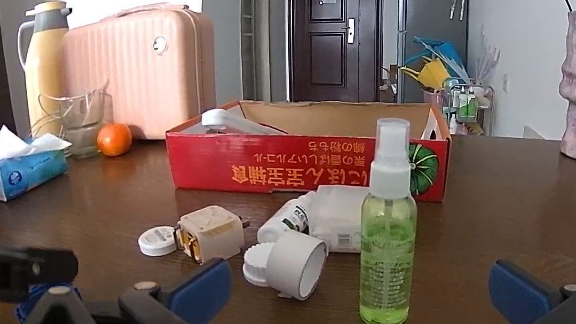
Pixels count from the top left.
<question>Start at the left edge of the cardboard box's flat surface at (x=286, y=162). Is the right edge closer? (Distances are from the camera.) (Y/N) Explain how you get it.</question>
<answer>Normal (right, down, forward): x=-0.27, y=0.38, z=-0.89
Result: Y</answer>
